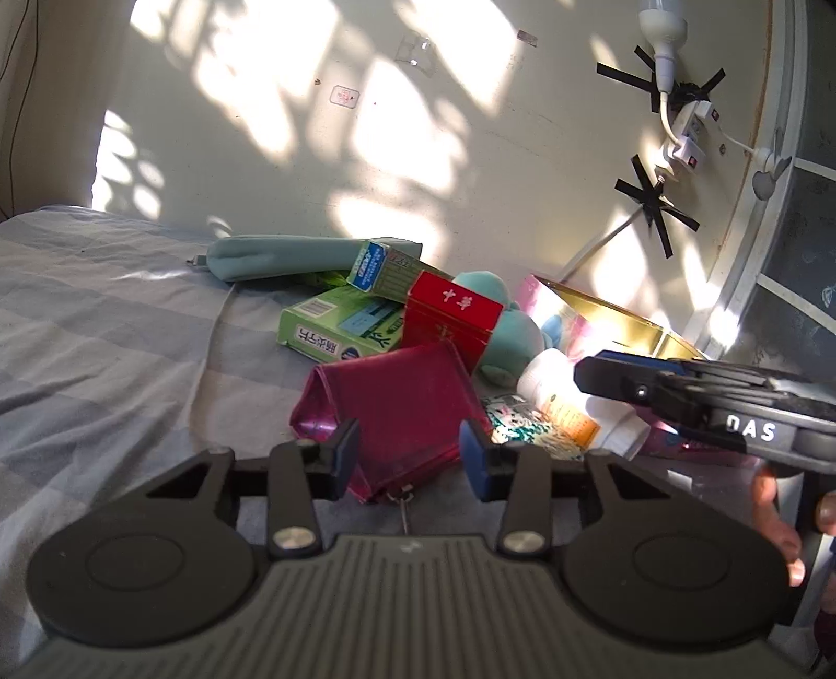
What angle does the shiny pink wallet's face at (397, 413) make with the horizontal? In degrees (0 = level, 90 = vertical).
35°.
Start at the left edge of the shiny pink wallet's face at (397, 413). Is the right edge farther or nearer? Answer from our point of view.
Farther.
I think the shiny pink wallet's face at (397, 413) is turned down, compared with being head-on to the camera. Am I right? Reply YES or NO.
NO
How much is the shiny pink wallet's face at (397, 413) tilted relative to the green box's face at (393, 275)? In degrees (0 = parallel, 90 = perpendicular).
50°.
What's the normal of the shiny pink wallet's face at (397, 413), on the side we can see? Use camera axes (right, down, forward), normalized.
(0.61, -0.42, -0.67)
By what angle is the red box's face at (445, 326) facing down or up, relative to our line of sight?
40° down.
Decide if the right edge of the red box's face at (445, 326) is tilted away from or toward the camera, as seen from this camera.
Toward the camera.
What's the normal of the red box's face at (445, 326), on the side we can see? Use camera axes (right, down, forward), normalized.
(-0.32, 0.64, -0.70)
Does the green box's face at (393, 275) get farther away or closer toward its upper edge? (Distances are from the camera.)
Closer.
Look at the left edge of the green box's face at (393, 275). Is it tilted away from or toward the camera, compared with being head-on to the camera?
Toward the camera.
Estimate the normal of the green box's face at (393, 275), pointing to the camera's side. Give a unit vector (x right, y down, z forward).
(0.71, 0.42, -0.57)
